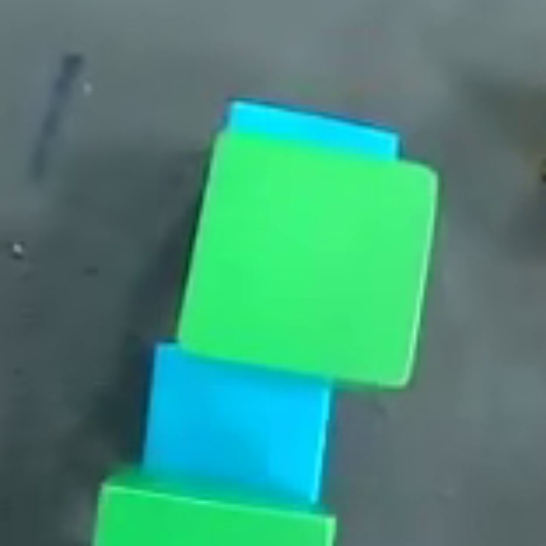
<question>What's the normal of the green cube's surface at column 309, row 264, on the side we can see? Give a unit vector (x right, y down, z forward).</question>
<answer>(0.06, -0.17, -0.98)</answer>
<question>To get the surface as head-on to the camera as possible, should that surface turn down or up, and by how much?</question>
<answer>turn it 10° down</answer>
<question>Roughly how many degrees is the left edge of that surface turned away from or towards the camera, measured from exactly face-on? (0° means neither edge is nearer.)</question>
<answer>7° towards the camera</answer>
